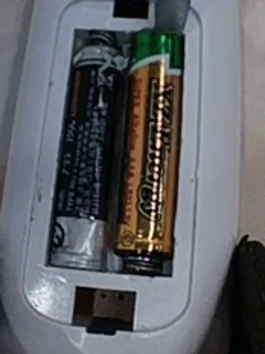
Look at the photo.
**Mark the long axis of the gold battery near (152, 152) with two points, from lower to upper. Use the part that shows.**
(142, 272) and (160, 32)

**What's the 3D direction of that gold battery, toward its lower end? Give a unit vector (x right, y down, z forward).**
[-0.08, 0.98, -0.17]

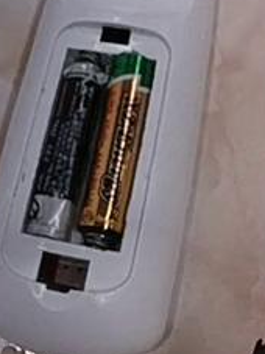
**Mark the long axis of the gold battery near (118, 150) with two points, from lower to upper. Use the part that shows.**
(96, 247) and (138, 53)

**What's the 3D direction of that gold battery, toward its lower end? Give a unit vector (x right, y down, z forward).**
[-0.19, 0.94, -0.27]

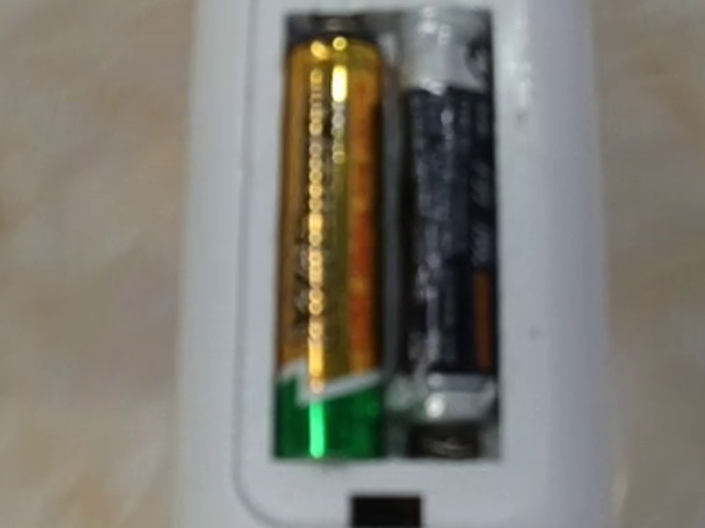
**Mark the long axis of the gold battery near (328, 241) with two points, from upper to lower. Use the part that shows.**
(323, 22) and (334, 457)

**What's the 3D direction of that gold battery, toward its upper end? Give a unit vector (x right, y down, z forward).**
[-0.03, -0.97, 0.24]

